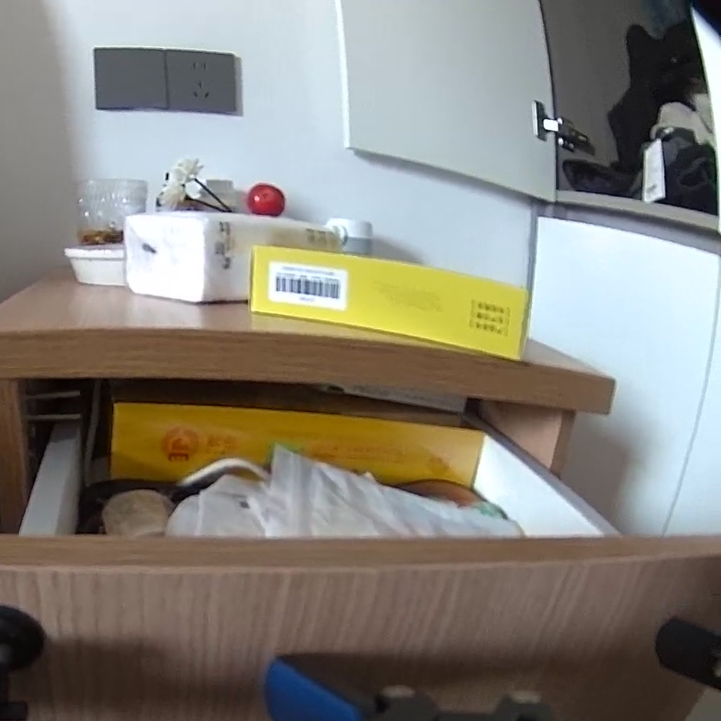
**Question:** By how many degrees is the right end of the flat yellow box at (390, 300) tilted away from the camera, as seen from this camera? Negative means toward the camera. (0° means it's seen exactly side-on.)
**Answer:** -1

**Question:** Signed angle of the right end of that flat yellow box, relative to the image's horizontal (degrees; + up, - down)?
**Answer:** -10

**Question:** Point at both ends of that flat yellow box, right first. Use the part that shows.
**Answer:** (527, 330) and (250, 280)

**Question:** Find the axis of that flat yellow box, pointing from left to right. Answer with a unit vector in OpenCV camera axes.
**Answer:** [0.99, 0.16, -0.05]

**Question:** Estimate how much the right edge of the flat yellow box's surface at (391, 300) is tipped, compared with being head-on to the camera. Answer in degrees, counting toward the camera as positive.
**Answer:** 1

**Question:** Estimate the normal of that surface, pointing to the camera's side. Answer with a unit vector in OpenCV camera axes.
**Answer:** [-0.08, 0.19, -0.98]

